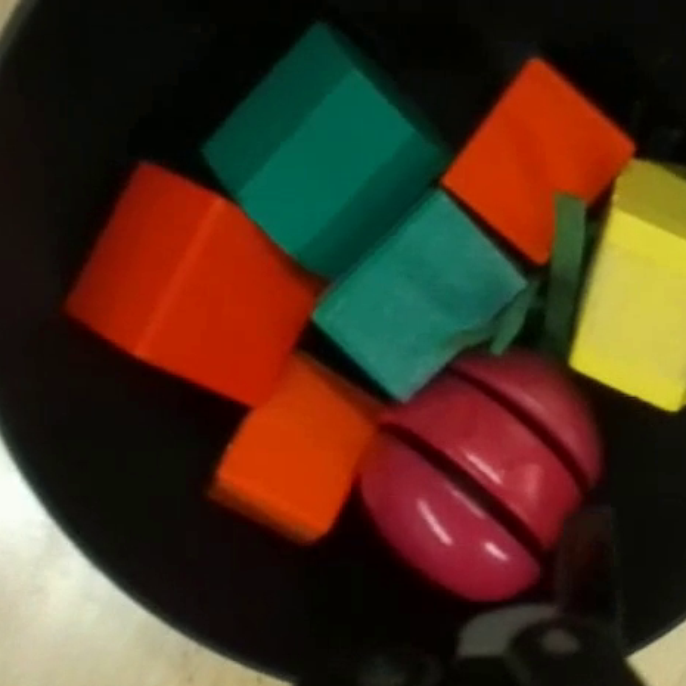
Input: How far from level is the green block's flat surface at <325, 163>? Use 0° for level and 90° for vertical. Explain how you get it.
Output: Normal (right, down, forward): x=-0.06, y=0.21, z=-0.98
Up: x=-0.11, y=0.24, z=-0.96
Result: 4 degrees
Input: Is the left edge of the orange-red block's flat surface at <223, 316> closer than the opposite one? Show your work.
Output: Normal (right, down, forward): x=0.53, y=0.30, z=-0.79
Result: Yes
